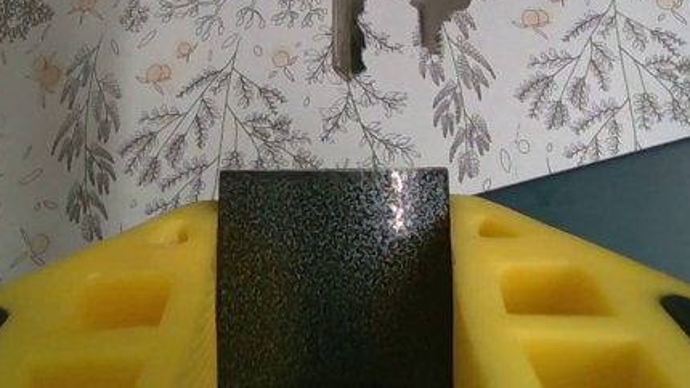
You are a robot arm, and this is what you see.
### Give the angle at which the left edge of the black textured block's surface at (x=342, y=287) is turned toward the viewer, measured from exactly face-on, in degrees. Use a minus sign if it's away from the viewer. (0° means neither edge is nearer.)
3

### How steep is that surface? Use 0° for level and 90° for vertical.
17°.

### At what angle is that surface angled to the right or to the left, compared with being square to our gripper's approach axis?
Right by 2°.

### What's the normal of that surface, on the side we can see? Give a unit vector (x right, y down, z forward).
(0.05, 0.06, -1.00)

